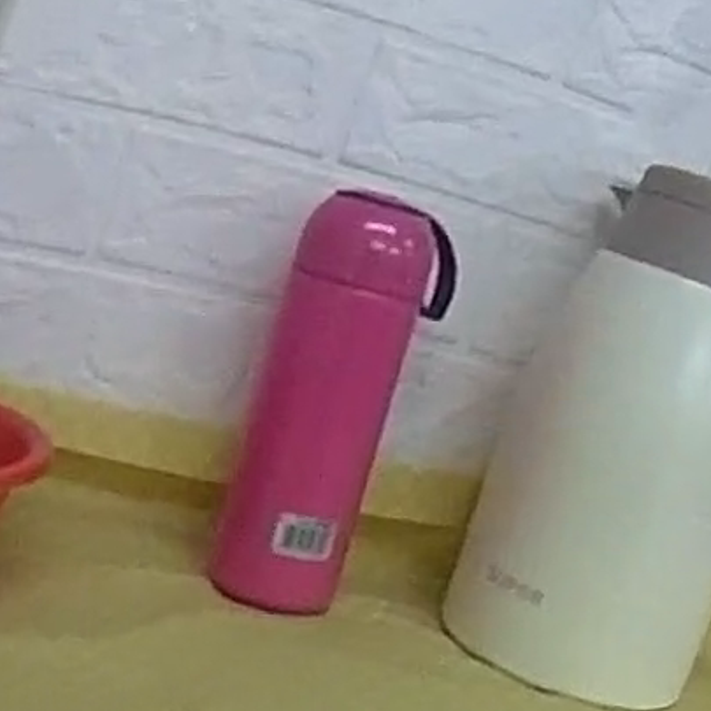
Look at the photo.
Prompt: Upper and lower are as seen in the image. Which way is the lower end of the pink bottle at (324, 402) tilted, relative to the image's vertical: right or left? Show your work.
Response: Ends: lower (259, 607); upper (394, 200)
Result: left

